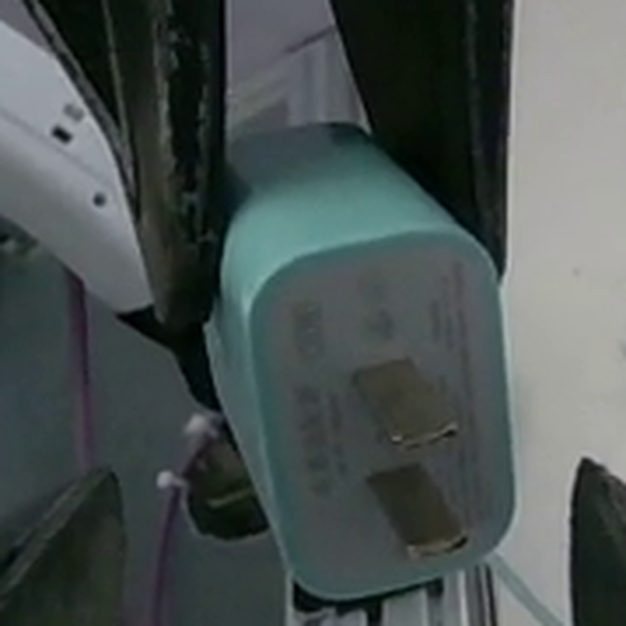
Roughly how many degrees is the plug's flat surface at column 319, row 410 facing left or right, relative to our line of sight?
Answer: Right by 13°
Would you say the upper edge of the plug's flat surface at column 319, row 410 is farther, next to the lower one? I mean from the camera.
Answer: No
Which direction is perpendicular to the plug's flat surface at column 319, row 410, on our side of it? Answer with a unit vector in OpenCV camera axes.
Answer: x=0.21, y=0.28, z=-0.94
